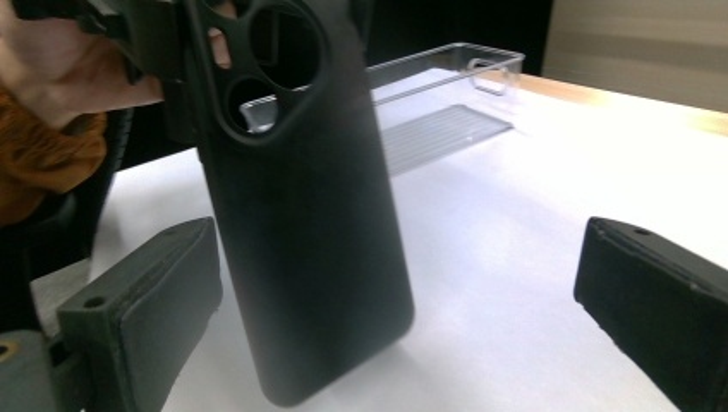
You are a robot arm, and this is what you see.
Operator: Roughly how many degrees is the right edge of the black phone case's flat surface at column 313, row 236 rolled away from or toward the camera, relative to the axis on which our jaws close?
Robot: 29° away
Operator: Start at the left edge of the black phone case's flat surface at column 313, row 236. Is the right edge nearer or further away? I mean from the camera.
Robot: Further away
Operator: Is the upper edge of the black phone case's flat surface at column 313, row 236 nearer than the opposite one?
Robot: Yes
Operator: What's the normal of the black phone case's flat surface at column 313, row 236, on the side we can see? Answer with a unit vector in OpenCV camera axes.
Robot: x=0.49, y=0.10, z=-0.87
